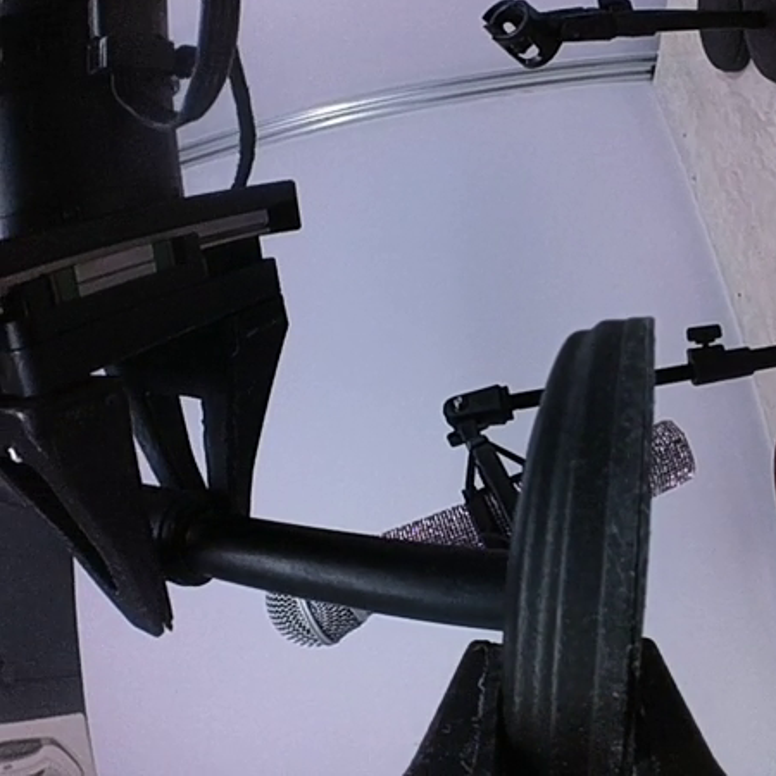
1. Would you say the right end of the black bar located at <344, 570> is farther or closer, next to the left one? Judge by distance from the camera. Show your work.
Ends: right <505, 593>; left <184, 536>
Axis, left to right (right, down, forward): (0.90, 0.04, -0.43)
Result: Closer
